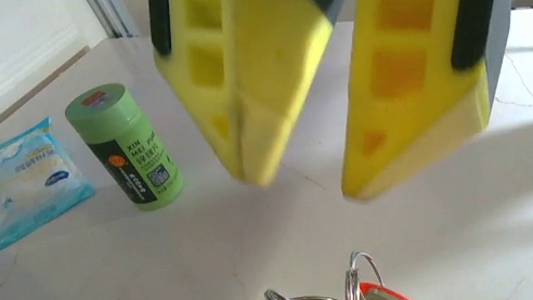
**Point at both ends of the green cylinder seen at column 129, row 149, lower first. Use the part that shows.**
column 167, row 203 and column 88, row 91

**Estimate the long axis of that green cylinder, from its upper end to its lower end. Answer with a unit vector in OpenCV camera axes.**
(0.32, 0.75, 0.58)

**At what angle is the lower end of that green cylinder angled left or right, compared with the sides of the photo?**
right by 35°

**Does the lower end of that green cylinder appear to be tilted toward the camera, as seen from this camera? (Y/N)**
N

